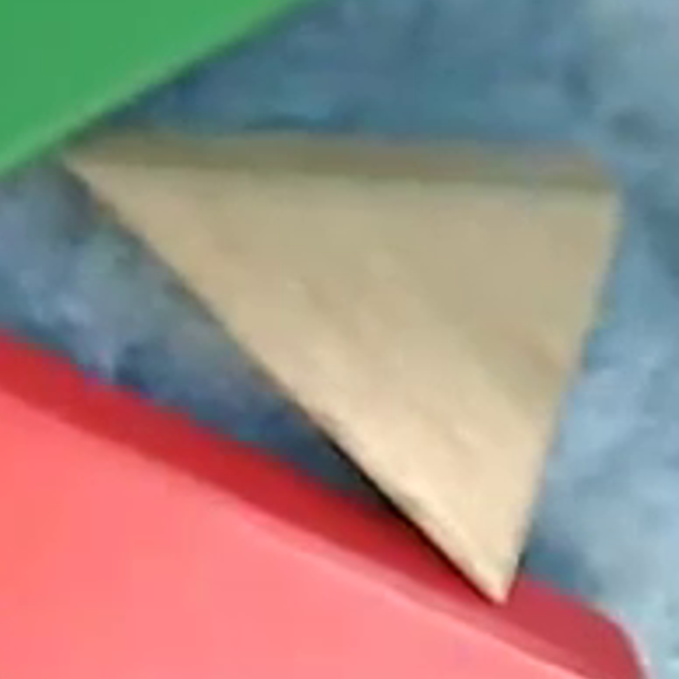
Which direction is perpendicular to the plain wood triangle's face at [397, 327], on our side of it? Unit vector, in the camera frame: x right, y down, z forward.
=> (0.16, 0.54, -0.83)
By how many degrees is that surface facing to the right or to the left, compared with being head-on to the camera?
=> to the right by 13 deg
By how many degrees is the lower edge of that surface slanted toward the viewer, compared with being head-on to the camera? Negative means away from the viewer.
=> -33
